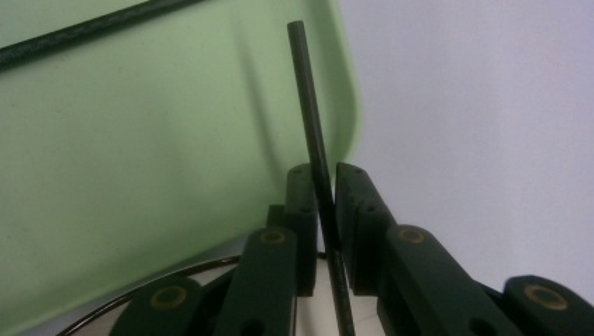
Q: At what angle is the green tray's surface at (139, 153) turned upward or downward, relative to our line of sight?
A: down by 5 degrees
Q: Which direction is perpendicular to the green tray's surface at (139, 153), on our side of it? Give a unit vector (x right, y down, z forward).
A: x=0.30, y=0.13, z=-0.94
